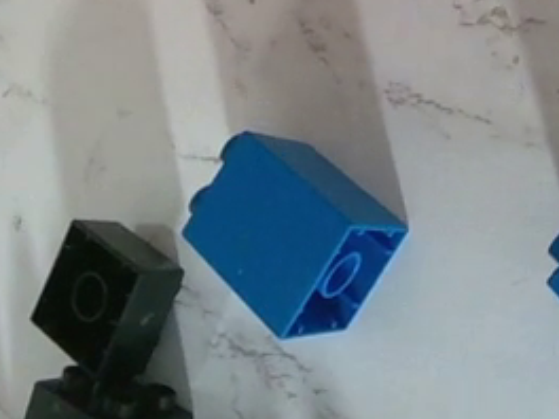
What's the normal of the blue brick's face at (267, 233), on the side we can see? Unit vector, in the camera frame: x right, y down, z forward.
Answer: (-0.53, -0.06, -0.85)
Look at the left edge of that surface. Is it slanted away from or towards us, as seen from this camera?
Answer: Away from us.
